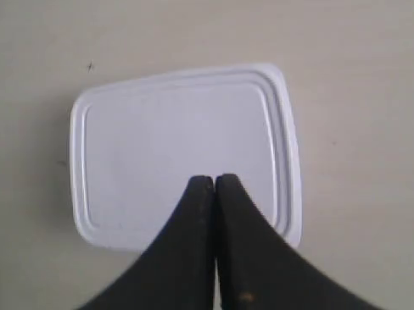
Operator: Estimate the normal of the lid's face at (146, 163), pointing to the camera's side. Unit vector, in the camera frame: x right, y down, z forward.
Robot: x=-0.32, y=-0.10, z=-0.94
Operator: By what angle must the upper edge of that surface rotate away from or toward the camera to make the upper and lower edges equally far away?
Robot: turn it 5 degrees toward the camera
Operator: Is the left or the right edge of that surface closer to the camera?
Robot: the right edge
